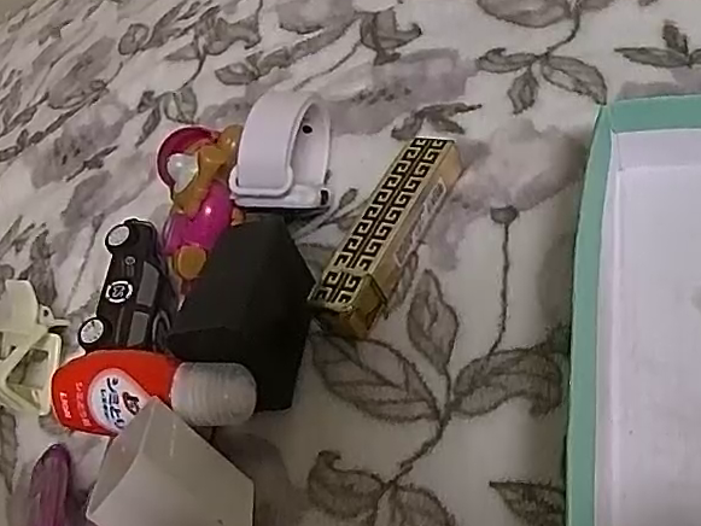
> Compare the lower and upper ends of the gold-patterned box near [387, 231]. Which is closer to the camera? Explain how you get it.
Ends: upper [446, 135]; lower [332, 329]
Axis, lower to upper (right, down, forward): [0.46, -0.79, 0.42]
Result: Lower.
